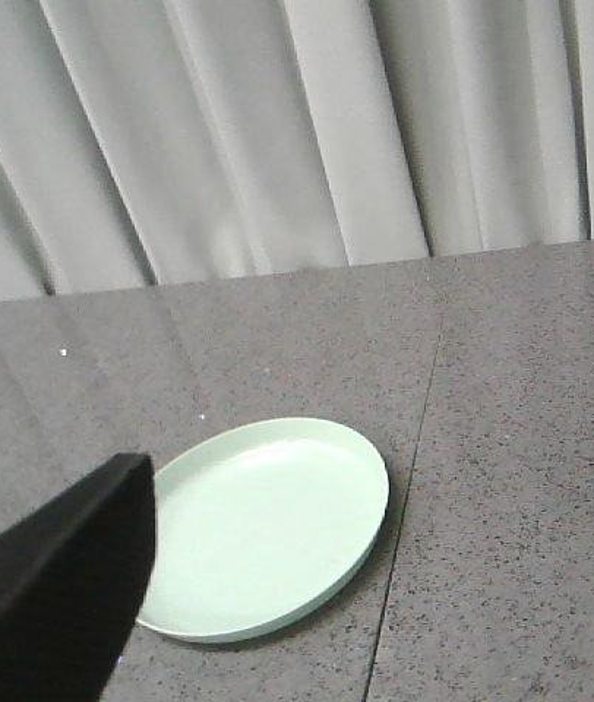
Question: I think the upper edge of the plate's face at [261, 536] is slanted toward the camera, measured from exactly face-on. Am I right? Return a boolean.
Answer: False

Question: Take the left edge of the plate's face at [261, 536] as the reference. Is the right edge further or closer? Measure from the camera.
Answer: Closer.

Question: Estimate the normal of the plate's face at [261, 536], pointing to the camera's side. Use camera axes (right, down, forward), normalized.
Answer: (-0.25, -0.83, -0.49)

